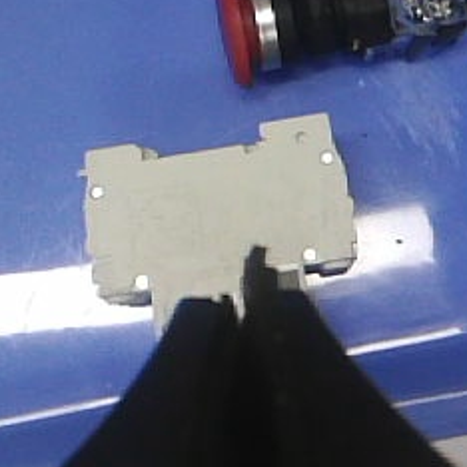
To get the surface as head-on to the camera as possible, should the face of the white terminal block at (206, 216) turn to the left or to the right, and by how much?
turn it 5 degrees right
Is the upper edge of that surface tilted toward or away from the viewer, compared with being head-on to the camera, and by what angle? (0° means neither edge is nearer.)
7 degrees away
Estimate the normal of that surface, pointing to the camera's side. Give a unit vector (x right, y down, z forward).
(-0.07, -0.11, -0.99)
